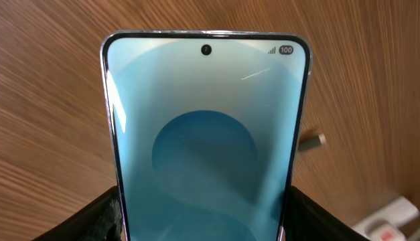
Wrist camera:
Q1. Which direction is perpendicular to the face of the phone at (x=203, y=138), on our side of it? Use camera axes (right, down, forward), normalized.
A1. [0.00, 0.31, -0.95]

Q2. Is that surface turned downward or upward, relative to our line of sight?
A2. downward

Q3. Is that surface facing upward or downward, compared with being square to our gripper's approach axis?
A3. upward

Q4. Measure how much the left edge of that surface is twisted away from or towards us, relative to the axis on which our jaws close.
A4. away from us by 1°

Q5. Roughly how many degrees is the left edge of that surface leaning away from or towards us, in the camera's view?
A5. away from us by 1°

